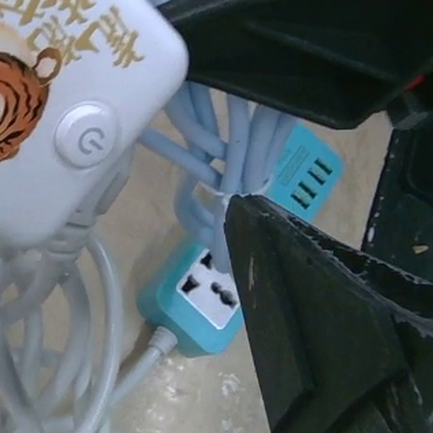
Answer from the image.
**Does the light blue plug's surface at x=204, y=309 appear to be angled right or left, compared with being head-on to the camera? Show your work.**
Normal (right, down, forward): x=0.37, y=-0.08, z=-0.93
Result: right

